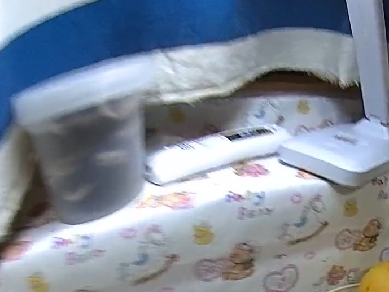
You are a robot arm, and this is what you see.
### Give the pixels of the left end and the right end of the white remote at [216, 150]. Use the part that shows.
[145, 173] and [290, 135]

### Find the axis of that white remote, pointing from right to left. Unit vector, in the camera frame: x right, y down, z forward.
(-0.91, 0.22, -0.34)

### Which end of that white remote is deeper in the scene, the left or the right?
Right.

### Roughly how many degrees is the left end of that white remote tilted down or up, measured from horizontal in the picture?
Down by 15 degrees.

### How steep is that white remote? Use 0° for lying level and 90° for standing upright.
3 degrees.

